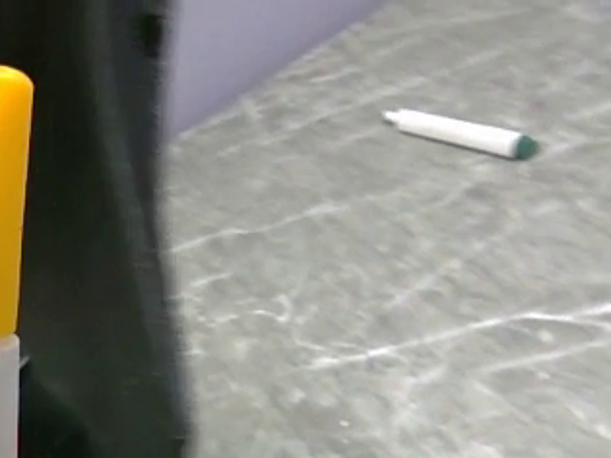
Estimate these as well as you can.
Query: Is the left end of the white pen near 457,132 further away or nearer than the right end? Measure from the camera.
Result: further away
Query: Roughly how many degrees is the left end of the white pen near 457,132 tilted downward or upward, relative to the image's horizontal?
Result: 13 degrees upward
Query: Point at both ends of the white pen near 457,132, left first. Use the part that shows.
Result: 383,115 and 538,150
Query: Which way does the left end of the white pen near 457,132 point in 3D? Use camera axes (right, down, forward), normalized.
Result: [-0.64, -0.31, 0.70]
